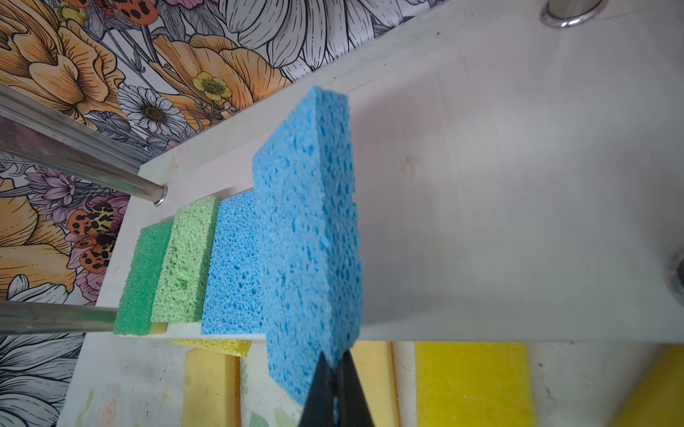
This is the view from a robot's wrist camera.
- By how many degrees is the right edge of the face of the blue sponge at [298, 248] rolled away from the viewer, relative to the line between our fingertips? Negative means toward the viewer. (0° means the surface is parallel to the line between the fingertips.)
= -49
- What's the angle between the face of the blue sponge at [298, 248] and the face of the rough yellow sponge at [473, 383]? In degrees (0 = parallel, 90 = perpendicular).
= 25 degrees
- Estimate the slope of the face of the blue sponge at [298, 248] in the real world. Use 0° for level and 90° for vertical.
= 26 degrees
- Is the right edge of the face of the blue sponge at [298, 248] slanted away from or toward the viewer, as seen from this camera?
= toward
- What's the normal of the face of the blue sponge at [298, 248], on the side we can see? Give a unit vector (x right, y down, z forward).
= x=-0.72, y=-0.02, z=-0.69
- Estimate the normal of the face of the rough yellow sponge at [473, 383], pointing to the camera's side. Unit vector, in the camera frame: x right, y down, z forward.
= x=-0.45, y=-0.34, z=-0.83
